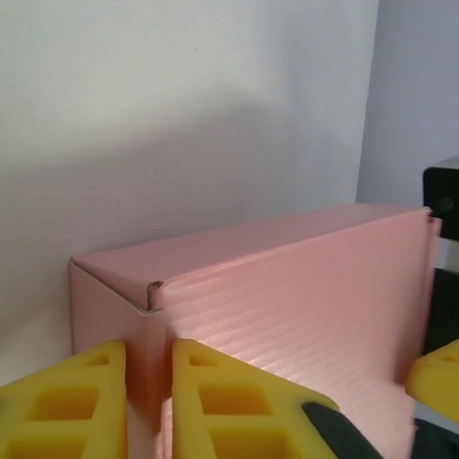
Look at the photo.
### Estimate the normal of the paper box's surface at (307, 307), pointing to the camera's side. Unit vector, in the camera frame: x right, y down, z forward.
[0.76, 0.16, -0.64]

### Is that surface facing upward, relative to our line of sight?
no

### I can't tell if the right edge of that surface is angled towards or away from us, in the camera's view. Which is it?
away

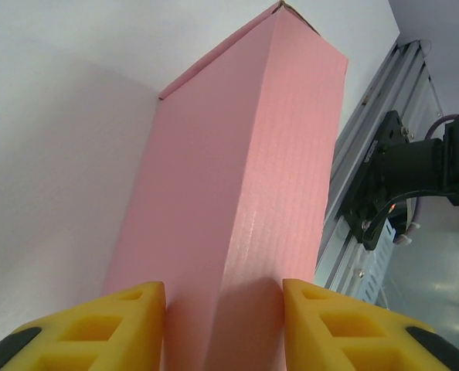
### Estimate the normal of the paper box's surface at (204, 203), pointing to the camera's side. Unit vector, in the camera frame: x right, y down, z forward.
[-0.78, -0.33, -0.54]

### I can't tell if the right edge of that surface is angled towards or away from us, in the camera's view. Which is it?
towards

